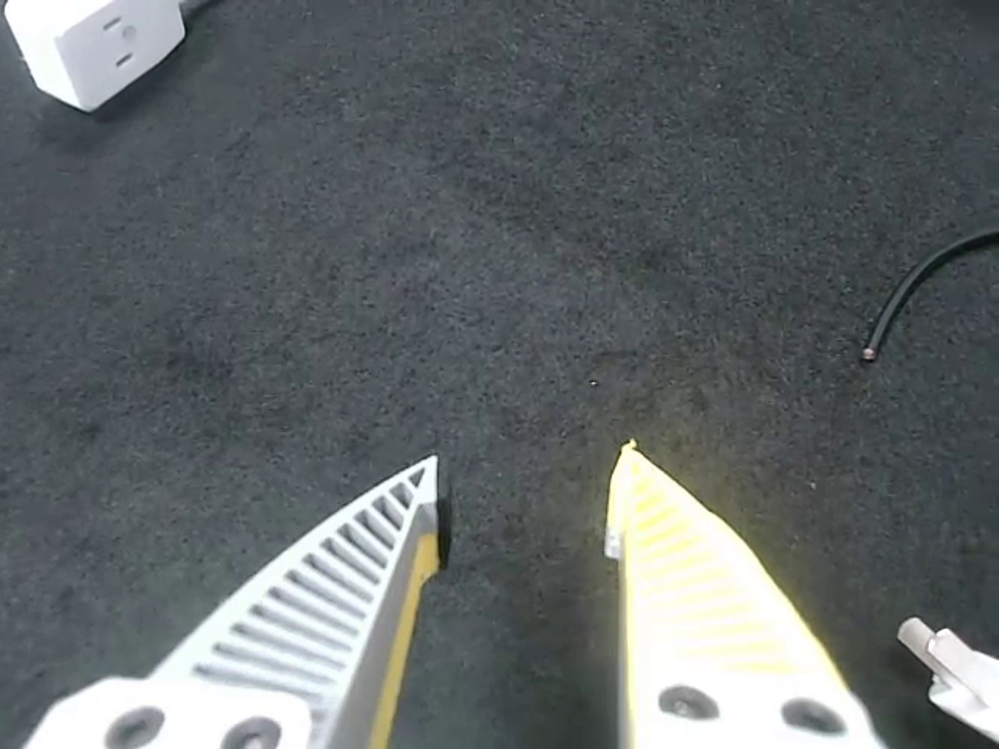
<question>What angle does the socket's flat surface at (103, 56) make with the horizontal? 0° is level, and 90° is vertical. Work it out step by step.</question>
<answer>Normal (right, down, forward): x=0.87, y=0.49, z=-0.08
Up: x=0.07, y=-0.46, z=-0.89
Result: 85°</answer>
